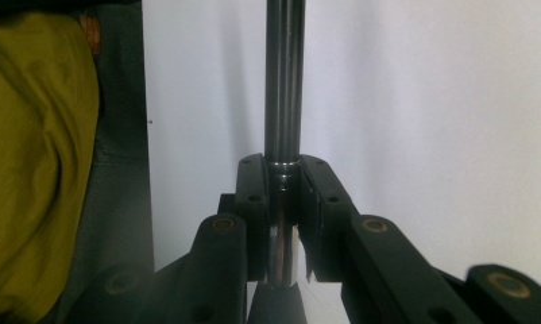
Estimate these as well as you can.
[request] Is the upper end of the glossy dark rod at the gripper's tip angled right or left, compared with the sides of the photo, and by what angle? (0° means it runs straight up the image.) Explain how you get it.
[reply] Ends: upper (287, 0); lower (281, 163)
Result: Right by 2 degrees
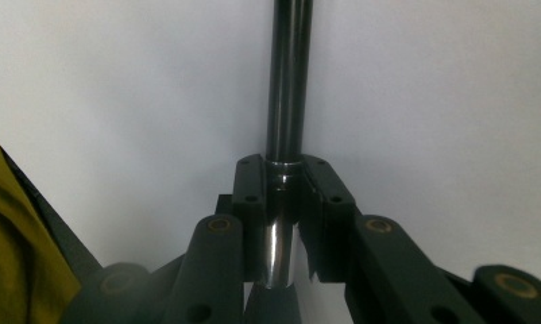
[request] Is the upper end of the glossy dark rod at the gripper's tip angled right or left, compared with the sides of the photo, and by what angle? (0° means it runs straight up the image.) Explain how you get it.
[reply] Ends: upper (294, 0); lower (281, 162)
Result: Right by 4 degrees
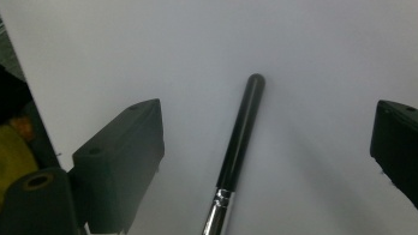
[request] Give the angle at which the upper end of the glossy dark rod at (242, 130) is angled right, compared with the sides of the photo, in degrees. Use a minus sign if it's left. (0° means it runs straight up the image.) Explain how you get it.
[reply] Ends: upper (259, 74); lower (224, 189)
Result: 17
